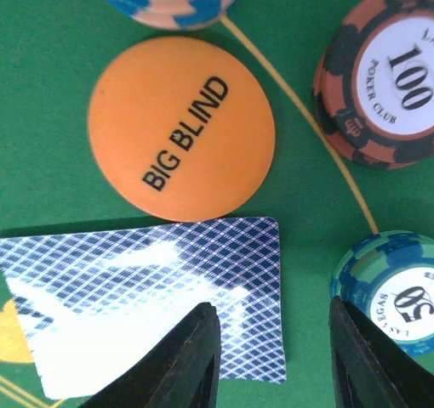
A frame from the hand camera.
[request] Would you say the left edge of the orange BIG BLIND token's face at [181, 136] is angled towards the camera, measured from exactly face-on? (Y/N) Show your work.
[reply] Normal (right, down, forward): (-0.10, 0.33, -0.94)
Result: N
